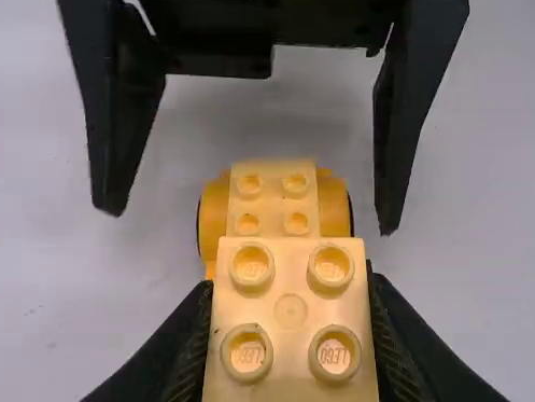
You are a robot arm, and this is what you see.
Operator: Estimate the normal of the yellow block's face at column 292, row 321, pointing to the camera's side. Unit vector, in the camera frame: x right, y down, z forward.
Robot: [-0.05, -0.47, -0.88]
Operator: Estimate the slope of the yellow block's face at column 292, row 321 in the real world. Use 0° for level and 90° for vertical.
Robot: 4°
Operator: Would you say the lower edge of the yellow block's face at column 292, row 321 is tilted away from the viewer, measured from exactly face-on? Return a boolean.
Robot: false
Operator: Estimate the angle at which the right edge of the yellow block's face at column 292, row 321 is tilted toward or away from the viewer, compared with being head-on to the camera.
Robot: 0°
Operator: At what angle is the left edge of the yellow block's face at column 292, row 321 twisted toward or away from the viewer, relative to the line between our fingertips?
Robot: 0°
